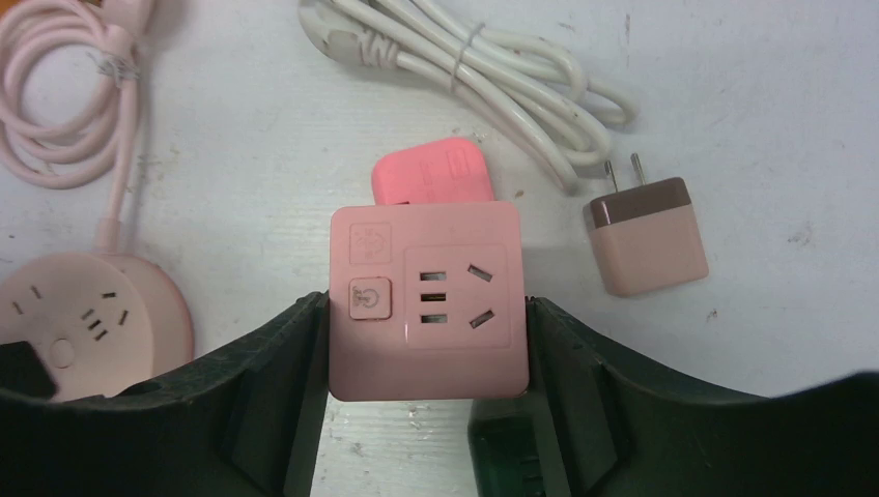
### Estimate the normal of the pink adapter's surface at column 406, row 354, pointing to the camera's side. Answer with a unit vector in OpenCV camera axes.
[-0.04, -0.20, -0.98]

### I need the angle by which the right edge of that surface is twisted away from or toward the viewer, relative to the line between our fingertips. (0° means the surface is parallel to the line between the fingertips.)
toward the viewer by 3 deg

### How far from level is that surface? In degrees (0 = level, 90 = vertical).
8 deg

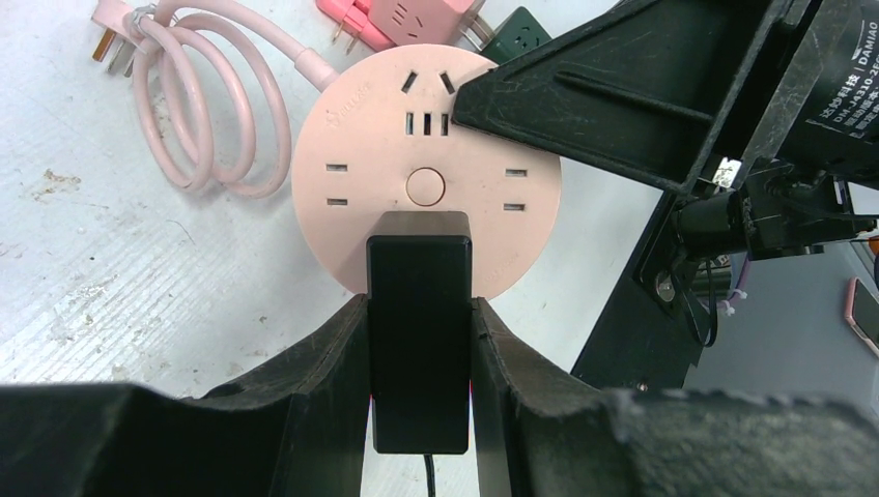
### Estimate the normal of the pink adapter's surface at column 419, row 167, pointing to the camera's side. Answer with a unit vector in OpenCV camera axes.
[-0.03, 0.17, -0.99]

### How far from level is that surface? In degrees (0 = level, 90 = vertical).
36 deg

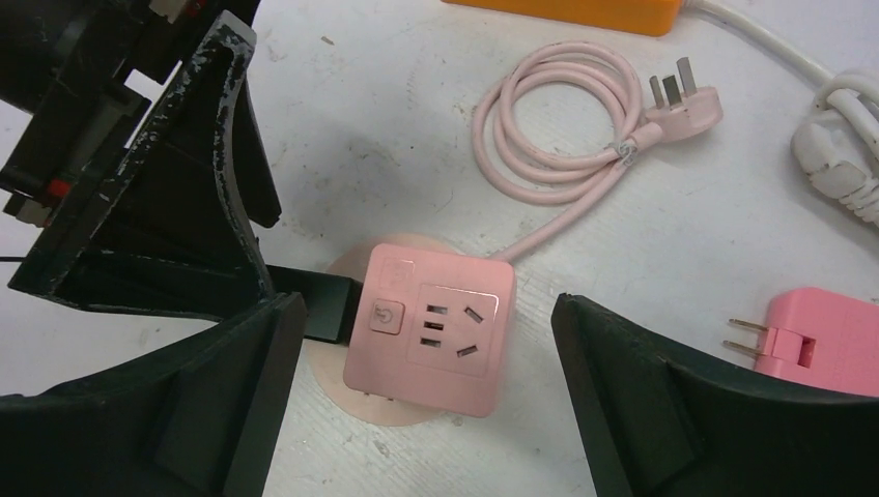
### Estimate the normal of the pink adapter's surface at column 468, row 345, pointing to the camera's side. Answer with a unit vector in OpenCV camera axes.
[-0.16, -0.25, -0.96]

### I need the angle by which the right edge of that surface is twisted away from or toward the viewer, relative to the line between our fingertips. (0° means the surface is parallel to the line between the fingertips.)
toward the viewer by 10 deg

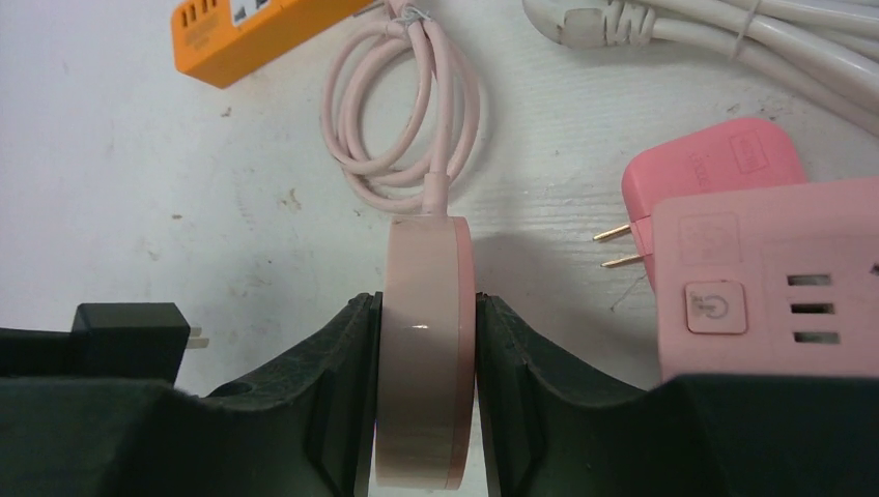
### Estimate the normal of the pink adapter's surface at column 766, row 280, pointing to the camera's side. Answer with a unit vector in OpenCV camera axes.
[-0.49, -0.20, -0.85]

